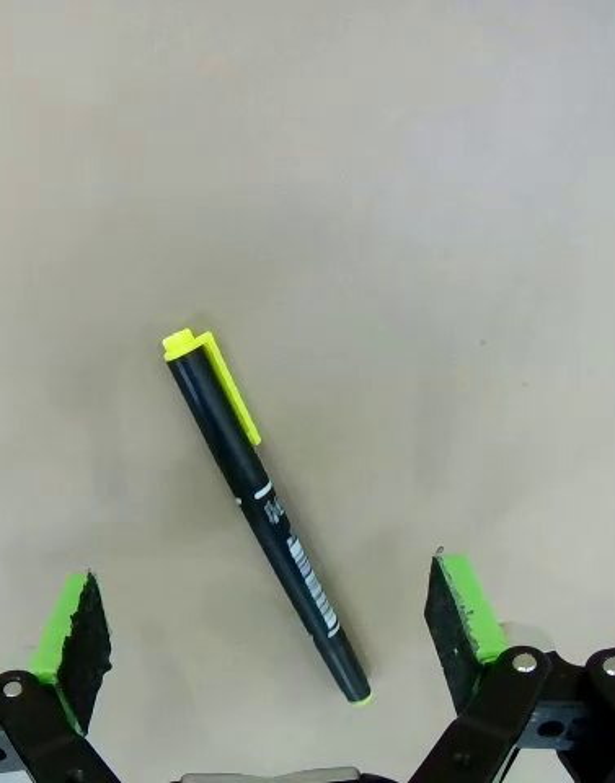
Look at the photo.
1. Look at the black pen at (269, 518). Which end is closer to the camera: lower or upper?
The upper end
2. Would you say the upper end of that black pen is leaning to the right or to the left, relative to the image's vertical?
To the left
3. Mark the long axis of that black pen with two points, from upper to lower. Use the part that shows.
(179, 331) and (361, 705)
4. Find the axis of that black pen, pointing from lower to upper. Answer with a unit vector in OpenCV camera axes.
x=-0.39, y=-0.89, z=-0.23
